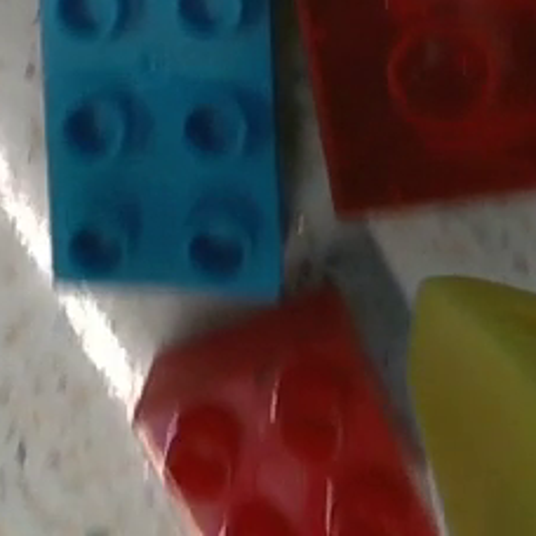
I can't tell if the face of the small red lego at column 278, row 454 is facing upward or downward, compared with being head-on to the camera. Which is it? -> down
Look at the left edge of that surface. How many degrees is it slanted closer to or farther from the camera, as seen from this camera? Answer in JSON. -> {"direction": "none", "degrees": 0}
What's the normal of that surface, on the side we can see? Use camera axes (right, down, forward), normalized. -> [0.00, 0.37, -0.93]
